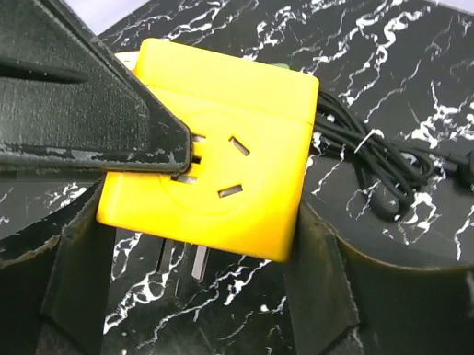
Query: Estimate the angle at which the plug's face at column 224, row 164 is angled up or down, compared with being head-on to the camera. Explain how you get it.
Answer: Normal (right, down, forward): [0.13, -0.03, -0.99]
Result: 4 degrees up
